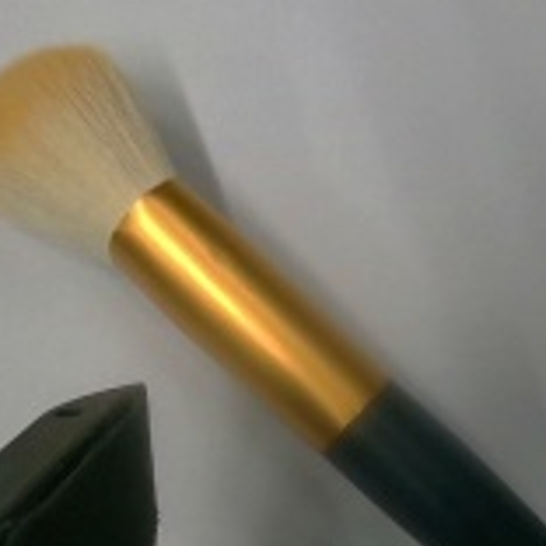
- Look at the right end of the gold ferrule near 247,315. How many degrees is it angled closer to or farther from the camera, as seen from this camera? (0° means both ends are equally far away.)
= 8 degrees closer to the camera
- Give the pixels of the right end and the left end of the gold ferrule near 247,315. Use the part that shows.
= 355,416 and 131,208
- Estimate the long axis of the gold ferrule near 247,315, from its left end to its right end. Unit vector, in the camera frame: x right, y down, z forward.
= (0.73, 0.67, -0.14)
